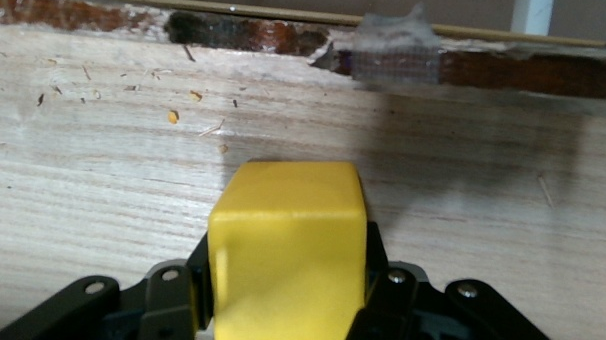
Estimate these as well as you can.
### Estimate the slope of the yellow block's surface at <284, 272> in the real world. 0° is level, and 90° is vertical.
9°.

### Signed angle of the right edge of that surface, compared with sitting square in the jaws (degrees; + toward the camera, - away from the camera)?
-3

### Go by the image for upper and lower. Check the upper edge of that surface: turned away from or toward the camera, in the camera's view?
Toward the camera.

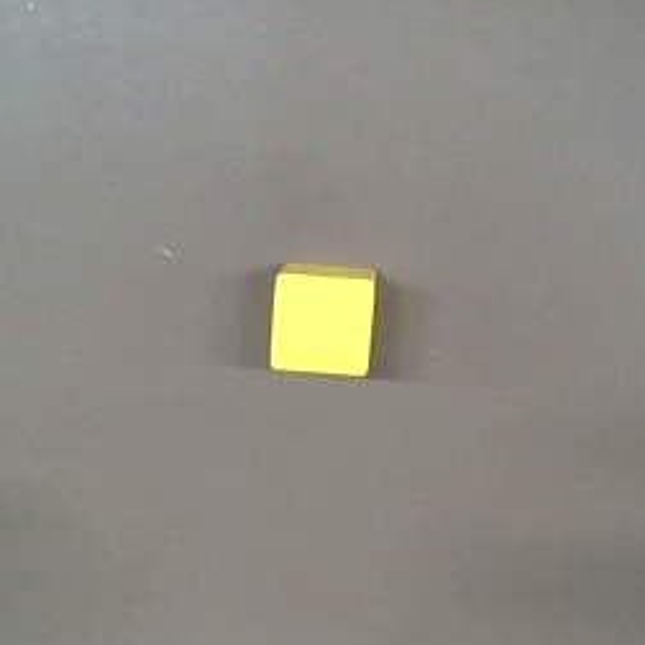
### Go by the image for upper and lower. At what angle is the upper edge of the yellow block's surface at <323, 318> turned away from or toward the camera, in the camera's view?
7° toward the camera.

